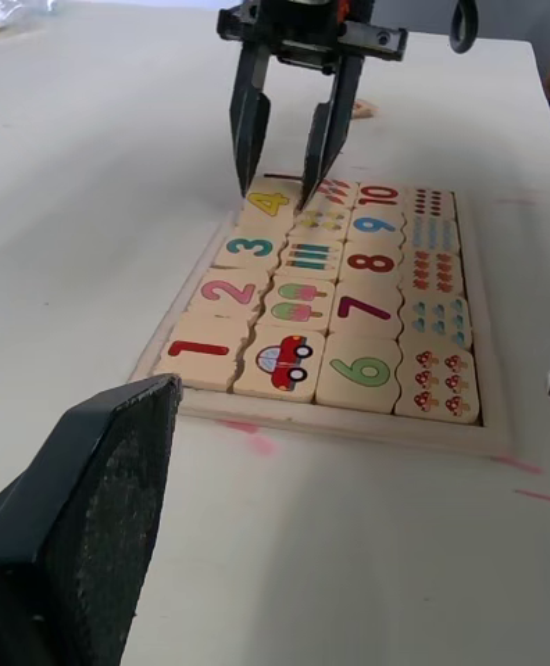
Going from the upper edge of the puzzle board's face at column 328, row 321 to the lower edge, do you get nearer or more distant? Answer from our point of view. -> nearer
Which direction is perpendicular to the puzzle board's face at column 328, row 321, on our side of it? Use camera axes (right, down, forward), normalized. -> (0.00, -0.78, -0.63)
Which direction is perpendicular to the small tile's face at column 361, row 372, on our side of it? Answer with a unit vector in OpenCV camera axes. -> (0.01, -0.77, -0.63)
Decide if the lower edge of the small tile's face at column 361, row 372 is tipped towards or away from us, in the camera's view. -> towards
